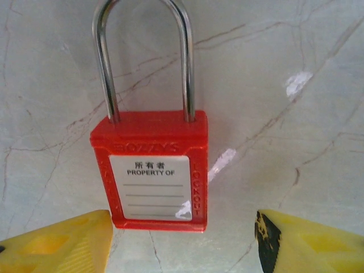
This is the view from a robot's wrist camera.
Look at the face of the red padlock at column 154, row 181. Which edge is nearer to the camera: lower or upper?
upper
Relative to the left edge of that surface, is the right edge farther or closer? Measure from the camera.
closer
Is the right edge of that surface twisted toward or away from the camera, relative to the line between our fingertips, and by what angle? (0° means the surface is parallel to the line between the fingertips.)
5° toward
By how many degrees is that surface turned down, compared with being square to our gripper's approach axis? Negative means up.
2
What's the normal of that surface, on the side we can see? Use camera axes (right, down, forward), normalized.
x=-0.08, y=0.47, z=-0.88
